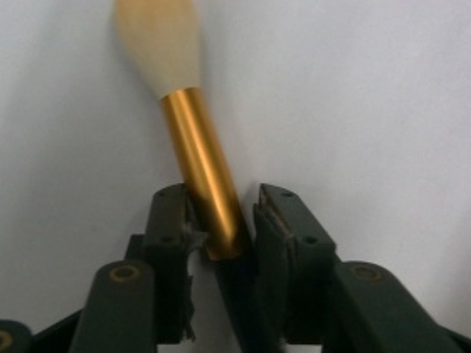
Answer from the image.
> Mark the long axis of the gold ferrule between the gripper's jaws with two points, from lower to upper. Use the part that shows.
[234, 257] and [177, 90]
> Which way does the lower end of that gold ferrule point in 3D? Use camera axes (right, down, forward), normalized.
[0.32, 0.95, 0.01]
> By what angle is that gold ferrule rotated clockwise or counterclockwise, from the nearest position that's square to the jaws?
CCW by 20°.
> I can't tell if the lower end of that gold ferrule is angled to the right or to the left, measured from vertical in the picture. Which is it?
Right.
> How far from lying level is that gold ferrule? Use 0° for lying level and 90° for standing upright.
0°.
